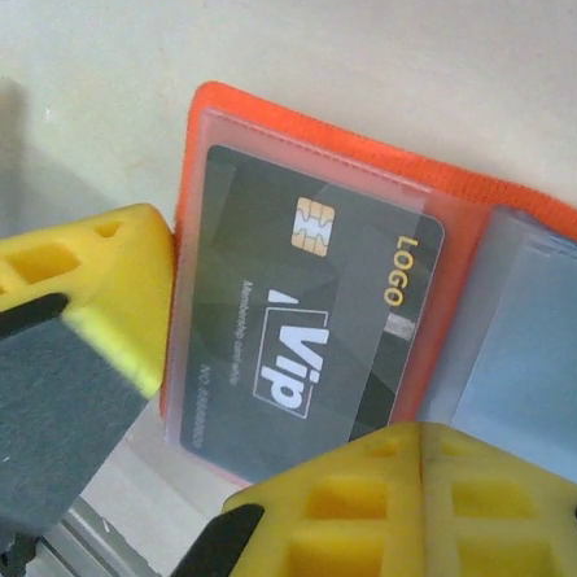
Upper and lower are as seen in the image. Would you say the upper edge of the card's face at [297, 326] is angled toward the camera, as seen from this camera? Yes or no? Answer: Yes
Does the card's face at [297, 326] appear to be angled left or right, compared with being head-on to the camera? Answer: Left
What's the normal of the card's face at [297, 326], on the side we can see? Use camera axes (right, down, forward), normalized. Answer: x=-0.53, y=0.31, z=-0.79
